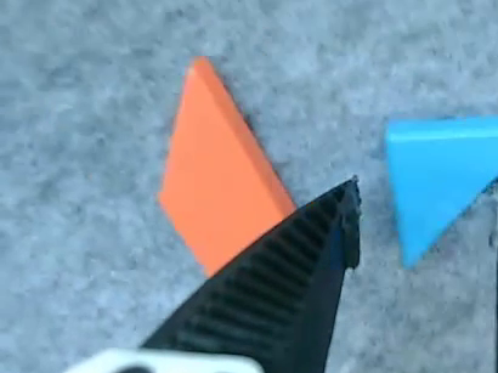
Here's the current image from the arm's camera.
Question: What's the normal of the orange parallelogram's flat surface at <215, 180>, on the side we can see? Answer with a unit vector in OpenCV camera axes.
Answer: (-0.32, 0.47, -0.82)

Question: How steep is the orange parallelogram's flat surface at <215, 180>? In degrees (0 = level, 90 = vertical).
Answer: 2 degrees.

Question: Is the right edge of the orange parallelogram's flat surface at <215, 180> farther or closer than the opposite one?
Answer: Closer.

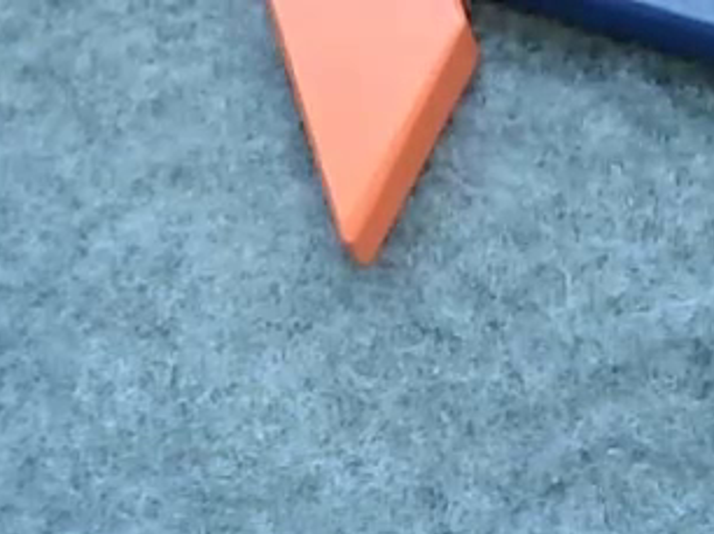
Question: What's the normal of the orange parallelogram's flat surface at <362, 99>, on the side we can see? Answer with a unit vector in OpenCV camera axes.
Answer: (-0.26, -0.33, -0.91)

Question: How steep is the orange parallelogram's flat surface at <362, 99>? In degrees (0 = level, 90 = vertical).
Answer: 3 degrees.

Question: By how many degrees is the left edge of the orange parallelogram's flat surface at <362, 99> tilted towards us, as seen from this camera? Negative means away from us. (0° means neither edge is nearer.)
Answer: -16

